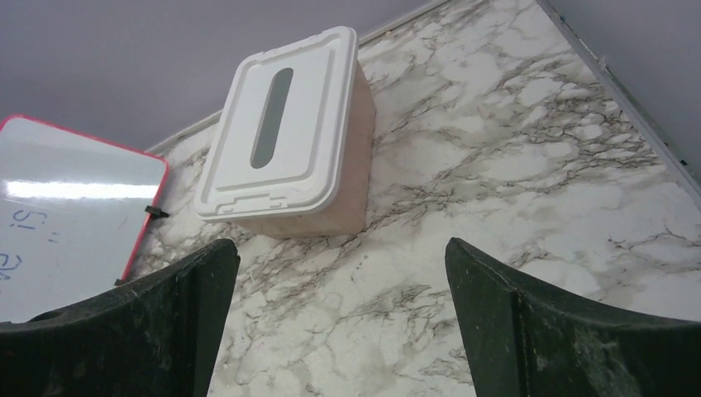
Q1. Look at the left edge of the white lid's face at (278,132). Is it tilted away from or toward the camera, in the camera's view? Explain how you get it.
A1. Normal (right, down, forward): (-0.42, -0.43, -0.80)
Result: away

